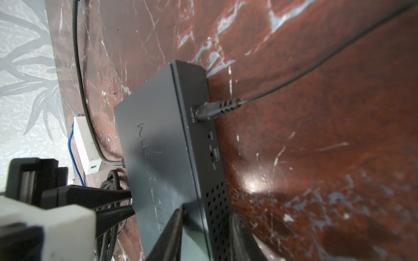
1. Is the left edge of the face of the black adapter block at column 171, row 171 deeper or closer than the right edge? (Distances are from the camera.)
Deeper
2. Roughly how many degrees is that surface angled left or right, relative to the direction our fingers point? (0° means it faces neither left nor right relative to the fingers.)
Left by 42°
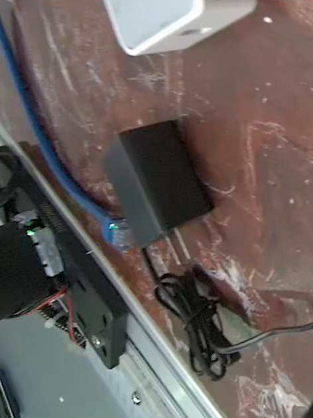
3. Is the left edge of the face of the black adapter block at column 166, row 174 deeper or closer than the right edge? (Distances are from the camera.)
Closer
